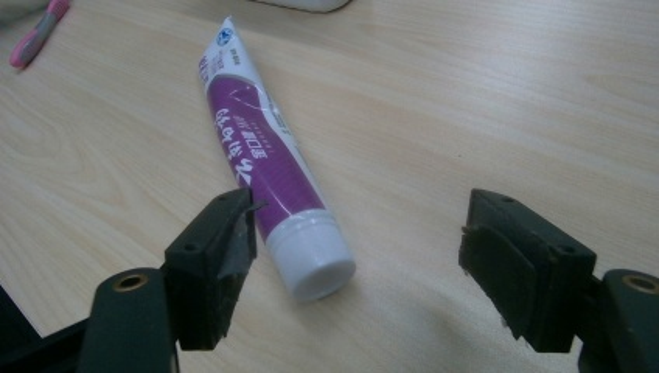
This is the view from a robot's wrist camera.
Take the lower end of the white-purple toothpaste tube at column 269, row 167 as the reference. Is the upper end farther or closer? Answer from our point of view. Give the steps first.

Ends: upper column 201, row 28; lower column 331, row 292
Axis, lower to upper (right, down, forward): (-0.43, -0.68, 0.60)
Result: Farther

